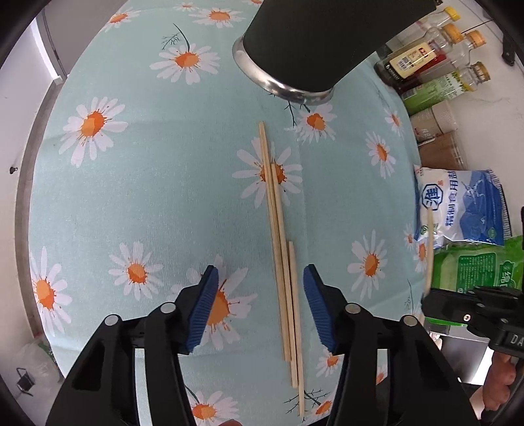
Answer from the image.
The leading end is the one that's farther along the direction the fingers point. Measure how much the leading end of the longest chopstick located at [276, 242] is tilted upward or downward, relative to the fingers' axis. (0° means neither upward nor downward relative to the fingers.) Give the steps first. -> Ends: upper [261, 121]; lower [287, 361]
Axis, lower to upper (right, down, forward): (-0.11, -0.99, 0.10)
Fingers: (0.00, -0.23, 0.97)
Result: 70° up.
